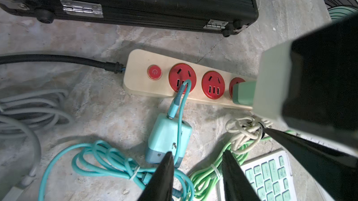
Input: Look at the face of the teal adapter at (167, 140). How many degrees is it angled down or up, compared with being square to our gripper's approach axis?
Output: 33 degrees up.
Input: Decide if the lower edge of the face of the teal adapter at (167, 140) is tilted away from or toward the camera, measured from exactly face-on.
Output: Away from the camera.
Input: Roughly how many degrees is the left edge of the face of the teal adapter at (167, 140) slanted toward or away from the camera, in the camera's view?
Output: 8 degrees toward the camera.
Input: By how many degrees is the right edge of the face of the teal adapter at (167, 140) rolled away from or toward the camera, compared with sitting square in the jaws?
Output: 18 degrees away from the camera.
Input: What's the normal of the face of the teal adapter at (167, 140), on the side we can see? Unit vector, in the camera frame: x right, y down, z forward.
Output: [0.19, 0.08, -0.98]
